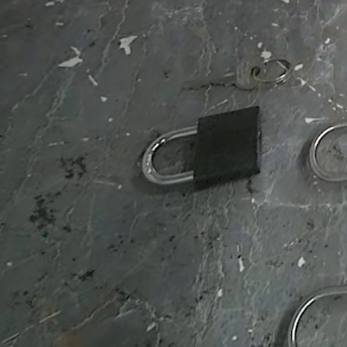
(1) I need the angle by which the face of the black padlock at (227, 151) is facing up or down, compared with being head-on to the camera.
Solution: 25° up
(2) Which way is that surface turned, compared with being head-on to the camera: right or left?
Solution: left
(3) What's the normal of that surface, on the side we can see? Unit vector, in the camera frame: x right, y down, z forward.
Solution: (-0.22, -0.41, -0.89)
